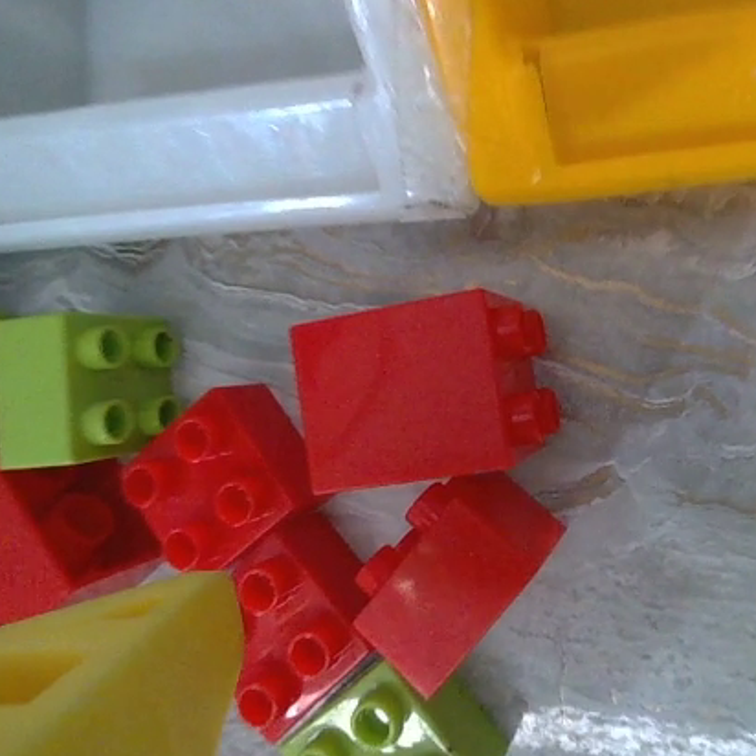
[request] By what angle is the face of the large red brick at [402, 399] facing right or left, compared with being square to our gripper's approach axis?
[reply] 16 degrees left
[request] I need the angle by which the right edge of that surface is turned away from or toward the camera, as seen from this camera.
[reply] 22 degrees toward
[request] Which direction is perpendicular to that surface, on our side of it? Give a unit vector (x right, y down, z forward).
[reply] [-0.41, 0.01, -0.91]
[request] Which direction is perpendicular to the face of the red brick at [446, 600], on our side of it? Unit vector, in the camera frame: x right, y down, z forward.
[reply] [-0.36, 0.05, -0.93]
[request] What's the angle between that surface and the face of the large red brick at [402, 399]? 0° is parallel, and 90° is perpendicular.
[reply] 4 degrees
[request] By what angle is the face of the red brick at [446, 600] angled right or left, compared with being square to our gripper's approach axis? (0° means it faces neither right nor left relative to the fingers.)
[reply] 12 degrees left
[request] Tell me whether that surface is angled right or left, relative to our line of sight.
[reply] left
